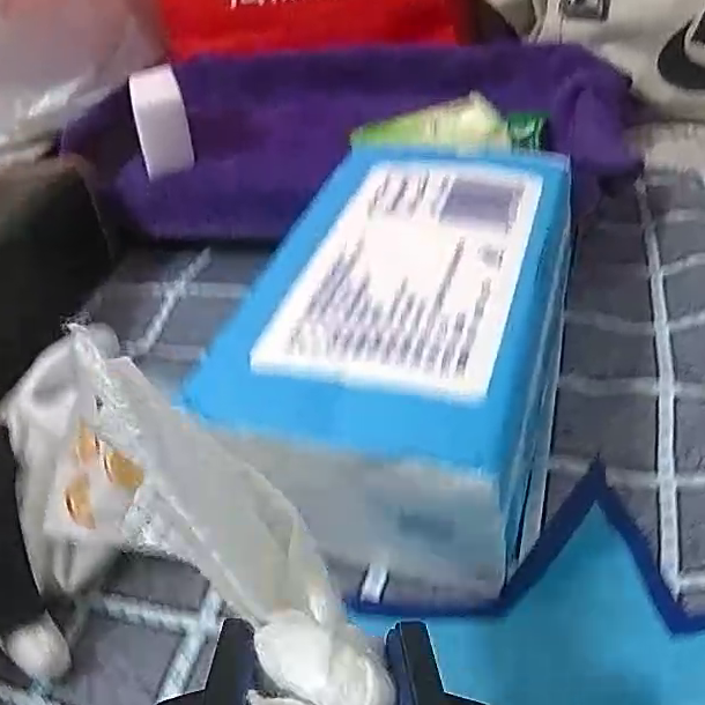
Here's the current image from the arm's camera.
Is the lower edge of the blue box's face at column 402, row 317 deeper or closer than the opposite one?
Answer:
closer
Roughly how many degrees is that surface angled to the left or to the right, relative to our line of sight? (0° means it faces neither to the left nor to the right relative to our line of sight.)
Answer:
8 degrees left
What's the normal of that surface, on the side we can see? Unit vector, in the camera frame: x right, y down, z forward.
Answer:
[-0.14, -0.73, -0.67]
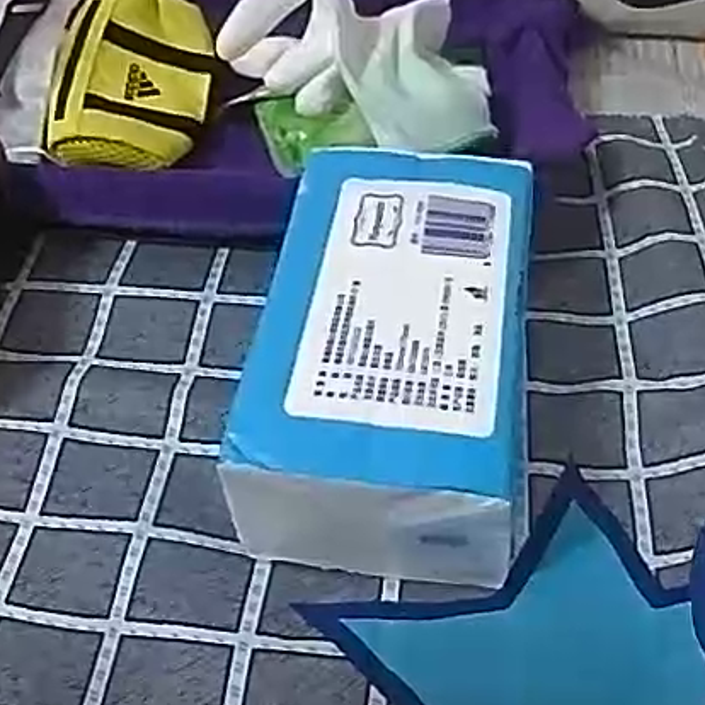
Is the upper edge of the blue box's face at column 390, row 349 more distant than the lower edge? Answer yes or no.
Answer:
yes
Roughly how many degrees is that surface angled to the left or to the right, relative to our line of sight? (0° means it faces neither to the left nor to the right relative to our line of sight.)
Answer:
0 degrees
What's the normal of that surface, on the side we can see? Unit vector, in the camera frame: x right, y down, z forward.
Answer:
[-0.02, -0.66, -0.75]
